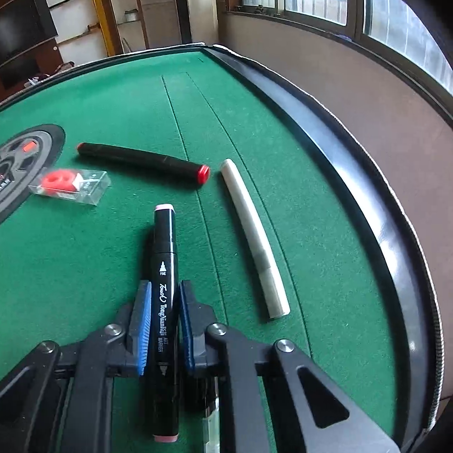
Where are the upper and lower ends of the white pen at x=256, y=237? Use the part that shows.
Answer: x=224, y=159 and x=280, y=317
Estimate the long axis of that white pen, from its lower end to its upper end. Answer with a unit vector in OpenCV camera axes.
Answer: (-0.26, -0.83, 0.49)
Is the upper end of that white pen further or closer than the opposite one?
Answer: Further
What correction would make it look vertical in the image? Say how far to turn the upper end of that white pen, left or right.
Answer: Turn it 20 degrees right
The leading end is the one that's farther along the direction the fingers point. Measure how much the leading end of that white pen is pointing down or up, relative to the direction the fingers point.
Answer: 43 degrees up
